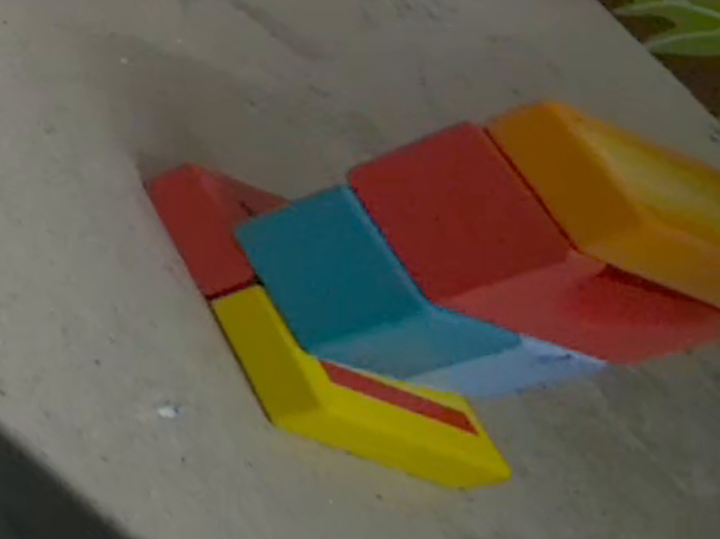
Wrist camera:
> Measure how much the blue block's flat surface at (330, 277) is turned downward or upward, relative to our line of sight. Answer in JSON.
{"direction": "up", "degrees": 8}
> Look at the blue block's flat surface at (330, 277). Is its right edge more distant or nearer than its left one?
nearer
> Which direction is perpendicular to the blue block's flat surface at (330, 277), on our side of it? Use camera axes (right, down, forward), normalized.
x=-0.52, y=-0.12, z=-0.85
